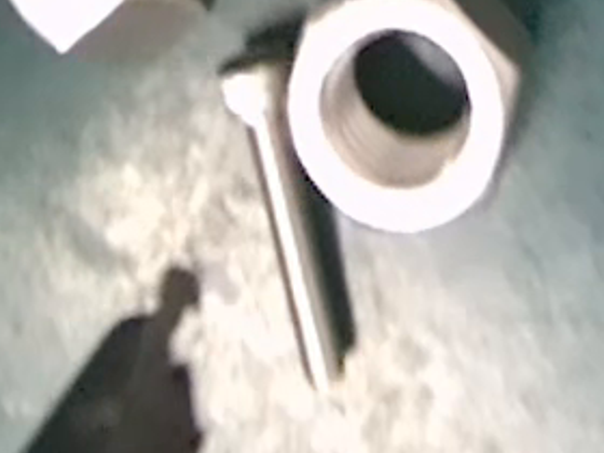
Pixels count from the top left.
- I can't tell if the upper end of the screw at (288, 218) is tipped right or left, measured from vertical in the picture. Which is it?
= left
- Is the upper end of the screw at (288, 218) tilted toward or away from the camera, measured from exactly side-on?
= toward
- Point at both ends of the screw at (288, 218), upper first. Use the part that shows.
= (247, 60) and (332, 386)
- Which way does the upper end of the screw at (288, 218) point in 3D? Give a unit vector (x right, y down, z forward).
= (-0.27, -0.86, -0.43)
